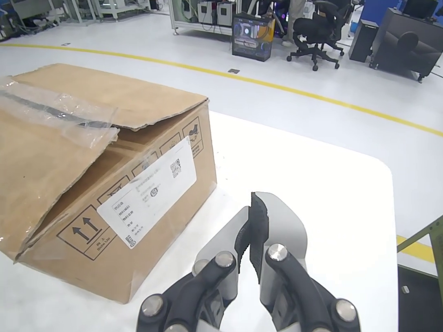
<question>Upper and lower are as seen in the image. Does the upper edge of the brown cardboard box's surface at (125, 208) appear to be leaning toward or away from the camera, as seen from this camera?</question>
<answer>toward</answer>
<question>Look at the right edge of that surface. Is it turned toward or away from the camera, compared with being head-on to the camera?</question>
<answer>away</answer>
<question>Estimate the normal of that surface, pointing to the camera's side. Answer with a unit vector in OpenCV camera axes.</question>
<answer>x=0.86, y=0.30, z=-0.41</answer>
